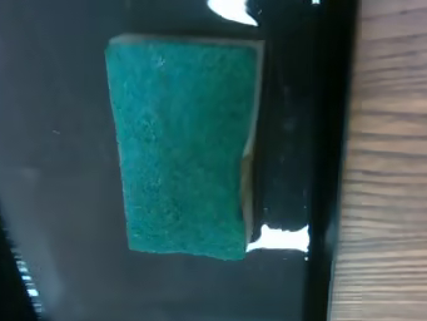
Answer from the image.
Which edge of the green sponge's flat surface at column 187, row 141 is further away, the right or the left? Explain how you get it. Normal (right, down, forward): [-0.14, 0.42, -0.90]
Result: the left edge
